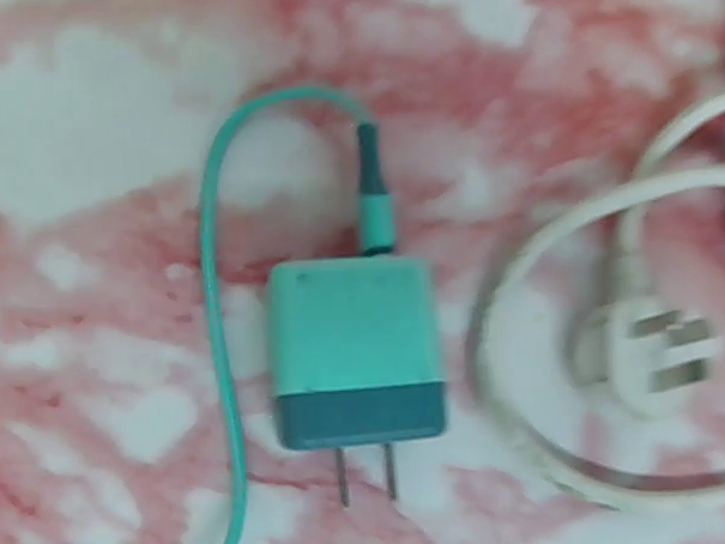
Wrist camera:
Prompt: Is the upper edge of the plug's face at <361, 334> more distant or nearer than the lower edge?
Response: more distant

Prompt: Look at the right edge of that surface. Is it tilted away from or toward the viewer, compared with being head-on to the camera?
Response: away

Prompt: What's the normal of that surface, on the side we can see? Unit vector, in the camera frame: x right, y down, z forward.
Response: x=0.18, y=-0.25, z=-0.95

